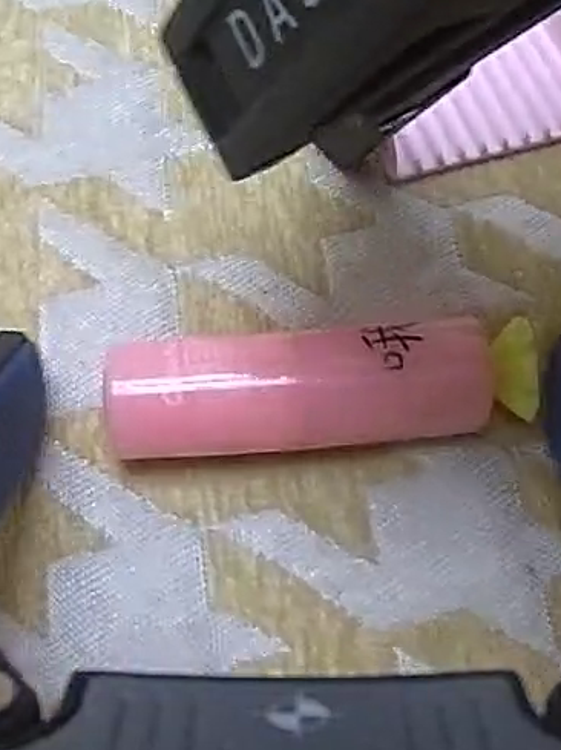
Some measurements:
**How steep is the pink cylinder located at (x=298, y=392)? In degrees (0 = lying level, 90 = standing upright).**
1°

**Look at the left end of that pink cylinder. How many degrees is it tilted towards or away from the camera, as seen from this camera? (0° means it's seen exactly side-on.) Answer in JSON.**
{"direction": "towards", "degrees": 1}

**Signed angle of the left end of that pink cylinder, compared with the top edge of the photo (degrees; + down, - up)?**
5

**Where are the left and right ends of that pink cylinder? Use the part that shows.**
(x=103, y=405) and (x=493, y=373)

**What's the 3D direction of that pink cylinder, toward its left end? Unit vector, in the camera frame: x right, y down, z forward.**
[-1.00, 0.08, 0.00]

